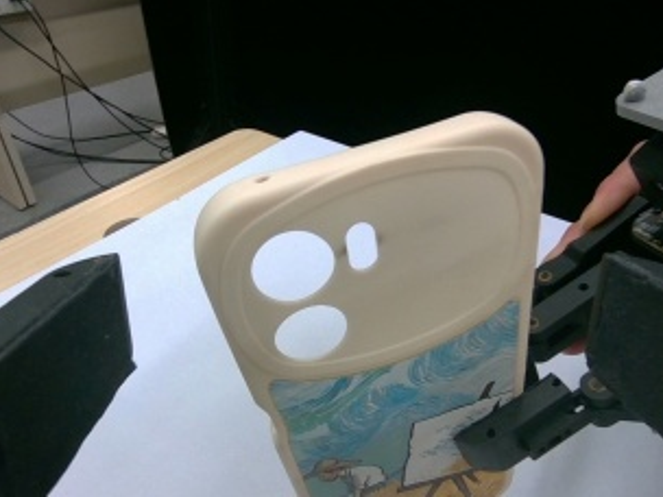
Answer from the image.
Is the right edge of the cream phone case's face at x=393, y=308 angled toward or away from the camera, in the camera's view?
away
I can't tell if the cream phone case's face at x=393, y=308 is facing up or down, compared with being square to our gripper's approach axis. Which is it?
down
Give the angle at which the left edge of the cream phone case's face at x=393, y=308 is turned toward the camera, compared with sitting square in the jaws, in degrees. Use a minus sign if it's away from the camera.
15
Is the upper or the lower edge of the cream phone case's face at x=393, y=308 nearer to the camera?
upper
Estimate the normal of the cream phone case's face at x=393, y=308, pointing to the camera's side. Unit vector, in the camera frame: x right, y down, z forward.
[0.28, 0.53, -0.80]
